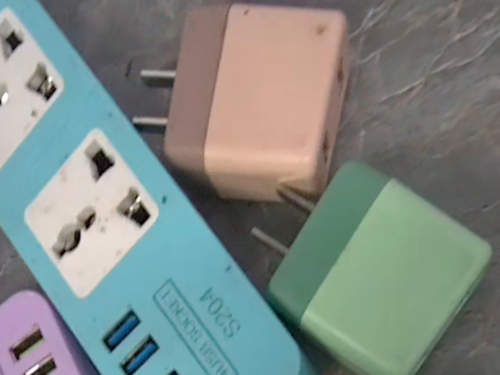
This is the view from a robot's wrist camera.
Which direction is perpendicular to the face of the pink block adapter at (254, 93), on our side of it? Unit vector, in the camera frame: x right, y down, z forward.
[-0.21, -0.37, -0.90]
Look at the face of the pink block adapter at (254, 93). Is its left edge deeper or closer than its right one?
deeper
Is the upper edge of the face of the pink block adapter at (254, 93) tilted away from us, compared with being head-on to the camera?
yes
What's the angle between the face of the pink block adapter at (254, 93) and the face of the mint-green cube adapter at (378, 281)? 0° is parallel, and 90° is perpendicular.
1 degree
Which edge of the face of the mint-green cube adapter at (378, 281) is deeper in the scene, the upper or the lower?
upper
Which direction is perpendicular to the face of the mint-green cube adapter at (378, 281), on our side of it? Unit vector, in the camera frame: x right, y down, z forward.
[-0.21, -0.36, -0.91]
